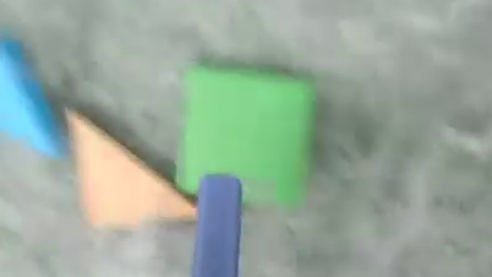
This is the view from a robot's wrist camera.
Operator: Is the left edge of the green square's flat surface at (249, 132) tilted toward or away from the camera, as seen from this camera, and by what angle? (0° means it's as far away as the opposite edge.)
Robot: away from the camera by 1 degree
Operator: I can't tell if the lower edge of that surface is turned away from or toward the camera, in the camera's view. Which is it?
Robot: away from the camera
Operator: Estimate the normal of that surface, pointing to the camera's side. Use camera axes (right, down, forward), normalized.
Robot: (-0.02, 0.20, -0.98)
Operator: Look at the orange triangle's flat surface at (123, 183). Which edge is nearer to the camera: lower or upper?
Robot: the upper edge
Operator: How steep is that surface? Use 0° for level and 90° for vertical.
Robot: 1 degree
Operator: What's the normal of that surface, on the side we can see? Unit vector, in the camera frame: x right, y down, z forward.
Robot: (0.01, 0.25, -0.97)
